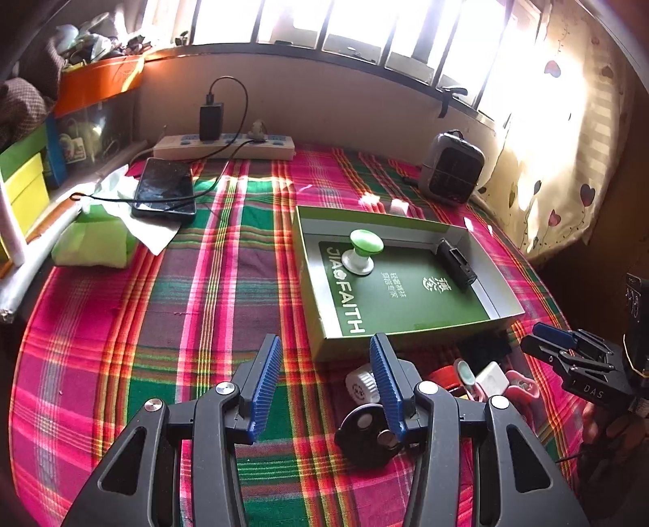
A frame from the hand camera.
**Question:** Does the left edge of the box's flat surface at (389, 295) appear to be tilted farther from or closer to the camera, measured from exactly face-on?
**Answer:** Closer

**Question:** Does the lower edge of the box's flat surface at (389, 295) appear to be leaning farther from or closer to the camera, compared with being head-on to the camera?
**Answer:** Closer

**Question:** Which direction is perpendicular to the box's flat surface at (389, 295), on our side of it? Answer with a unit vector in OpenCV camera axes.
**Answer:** x=0.23, y=-0.70, z=-0.68

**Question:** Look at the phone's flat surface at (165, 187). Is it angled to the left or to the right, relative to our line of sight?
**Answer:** Right

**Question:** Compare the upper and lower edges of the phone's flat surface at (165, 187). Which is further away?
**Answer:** Upper

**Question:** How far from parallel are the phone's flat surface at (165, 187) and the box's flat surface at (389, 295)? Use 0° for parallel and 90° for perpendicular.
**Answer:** 19°

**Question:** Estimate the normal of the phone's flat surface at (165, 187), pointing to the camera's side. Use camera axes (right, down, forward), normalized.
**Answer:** x=0.48, y=-0.74, z=-0.48

